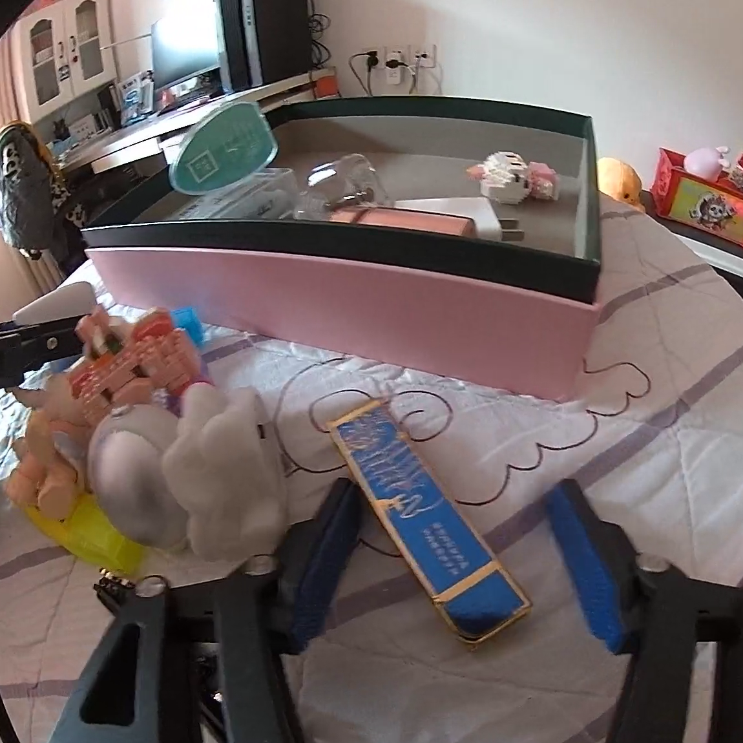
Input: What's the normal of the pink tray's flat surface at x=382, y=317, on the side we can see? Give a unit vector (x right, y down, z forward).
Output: x=-0.40, y=0.71, z=-0.57
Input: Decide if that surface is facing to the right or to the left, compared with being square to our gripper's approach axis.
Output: left
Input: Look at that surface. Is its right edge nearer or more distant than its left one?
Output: nearer
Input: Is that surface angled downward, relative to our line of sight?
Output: yes
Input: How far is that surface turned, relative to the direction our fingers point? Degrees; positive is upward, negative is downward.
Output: -36
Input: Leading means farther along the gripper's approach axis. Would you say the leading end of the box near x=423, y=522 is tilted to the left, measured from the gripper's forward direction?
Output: yes
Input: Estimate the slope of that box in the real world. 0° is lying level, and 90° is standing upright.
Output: 4°
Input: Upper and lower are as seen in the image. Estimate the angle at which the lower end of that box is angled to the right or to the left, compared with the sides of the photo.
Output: right by 33°
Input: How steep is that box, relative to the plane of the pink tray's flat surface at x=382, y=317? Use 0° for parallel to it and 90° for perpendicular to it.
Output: 42°
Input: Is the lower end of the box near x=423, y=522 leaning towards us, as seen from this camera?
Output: yes
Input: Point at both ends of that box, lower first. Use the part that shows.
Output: x=499, y=632 and x=354, y=408
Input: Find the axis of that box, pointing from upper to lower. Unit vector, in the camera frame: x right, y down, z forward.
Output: x=0.39, y=0.58, z=-0.71
